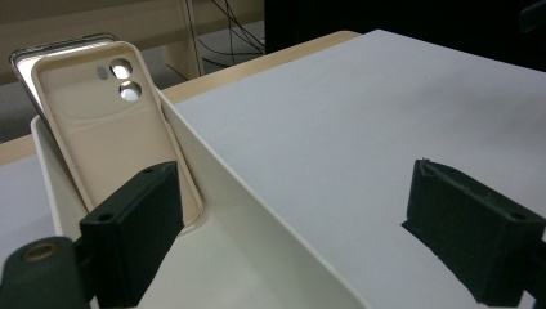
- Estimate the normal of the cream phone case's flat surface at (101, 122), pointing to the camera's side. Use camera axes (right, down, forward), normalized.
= (0.37, -0.02, -0.93)
